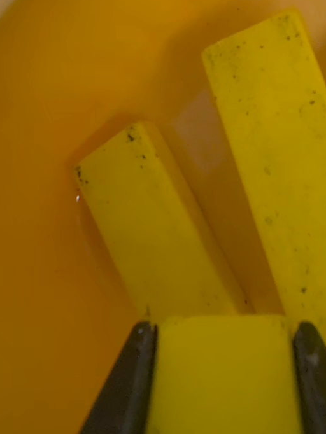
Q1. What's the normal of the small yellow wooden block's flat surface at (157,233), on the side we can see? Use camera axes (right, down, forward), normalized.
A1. [-0.36, 0.13, -0.92]

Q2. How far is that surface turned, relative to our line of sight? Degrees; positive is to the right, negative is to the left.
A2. -22

